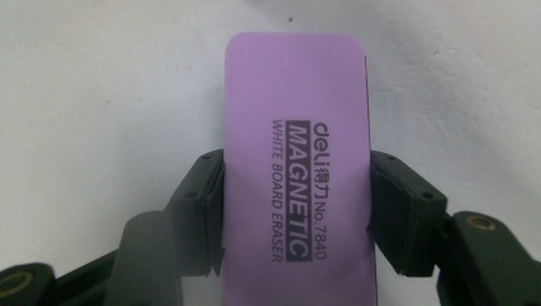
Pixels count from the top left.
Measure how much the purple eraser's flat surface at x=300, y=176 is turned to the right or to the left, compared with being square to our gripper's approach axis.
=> 1° left
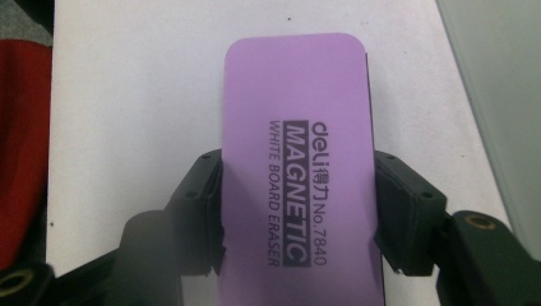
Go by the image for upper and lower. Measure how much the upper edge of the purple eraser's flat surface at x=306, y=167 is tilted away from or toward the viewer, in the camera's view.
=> 1° away
